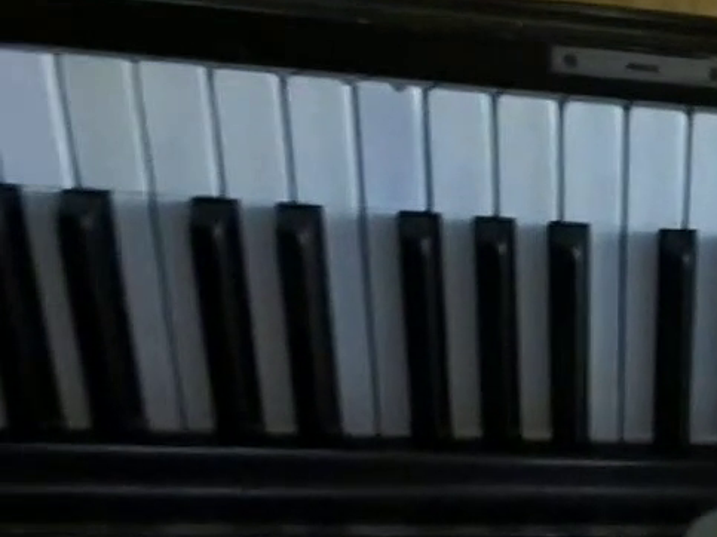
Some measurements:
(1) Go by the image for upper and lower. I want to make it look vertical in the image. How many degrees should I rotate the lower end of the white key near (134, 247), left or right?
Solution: Turn it left by 12°
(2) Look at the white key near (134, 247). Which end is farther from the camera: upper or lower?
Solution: The lower end
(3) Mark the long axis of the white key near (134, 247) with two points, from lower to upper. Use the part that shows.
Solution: (172, 431) and (93, 55)
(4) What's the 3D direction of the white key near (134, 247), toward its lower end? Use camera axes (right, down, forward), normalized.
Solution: [0.10, 0.95, 0.31]
